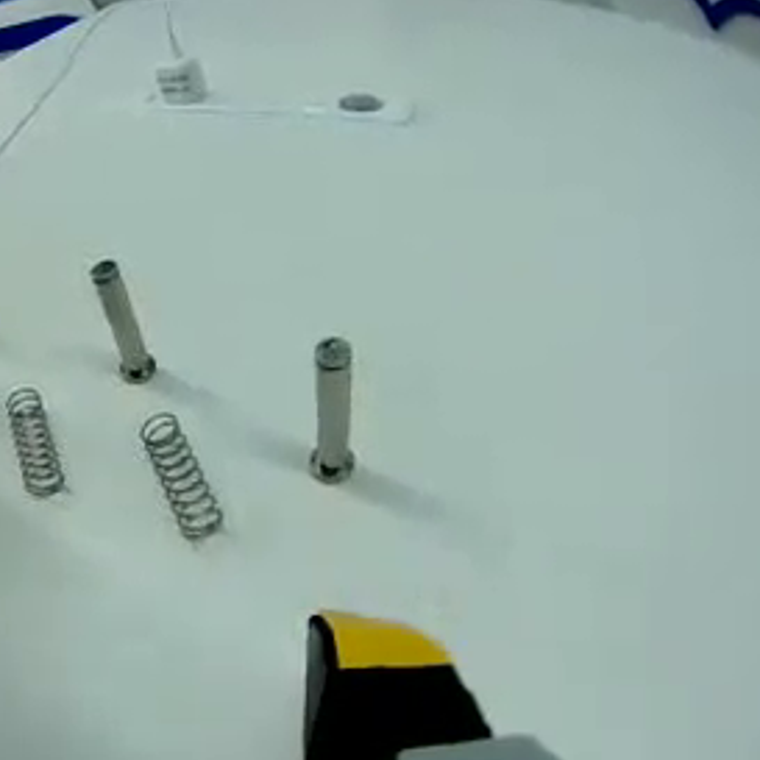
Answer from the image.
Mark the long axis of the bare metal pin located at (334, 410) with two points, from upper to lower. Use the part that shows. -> (333, 338) and (331, 482)
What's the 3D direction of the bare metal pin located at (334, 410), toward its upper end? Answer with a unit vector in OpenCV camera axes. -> x=0.05, y=-0.68, z=-0.73
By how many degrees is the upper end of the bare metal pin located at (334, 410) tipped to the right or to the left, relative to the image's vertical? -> to the right by 1 deg
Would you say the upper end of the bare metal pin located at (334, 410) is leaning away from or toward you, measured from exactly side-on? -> toward me
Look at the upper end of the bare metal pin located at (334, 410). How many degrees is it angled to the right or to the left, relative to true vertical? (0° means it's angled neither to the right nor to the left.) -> 0 deg
